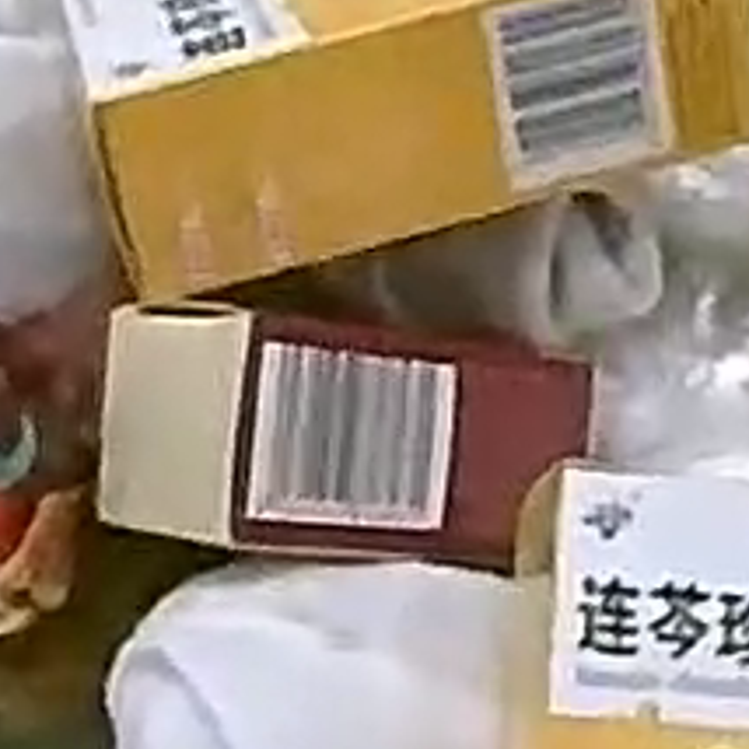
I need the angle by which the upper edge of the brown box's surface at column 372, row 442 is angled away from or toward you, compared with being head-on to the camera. 1° away.
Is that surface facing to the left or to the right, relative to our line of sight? Right.
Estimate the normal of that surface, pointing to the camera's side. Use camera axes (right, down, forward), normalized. x=0.58, y=-0.04, z=-0.82
